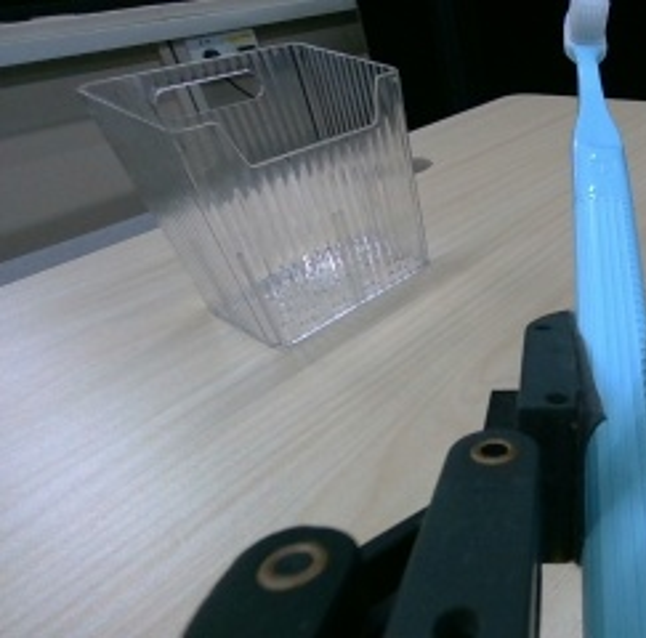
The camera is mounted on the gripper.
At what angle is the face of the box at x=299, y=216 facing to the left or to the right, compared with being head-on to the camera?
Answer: 30° right
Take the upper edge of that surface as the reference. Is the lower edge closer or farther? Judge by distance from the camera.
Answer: farther
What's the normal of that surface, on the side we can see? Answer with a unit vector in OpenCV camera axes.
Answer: [0.52, 0.31, -0.79]
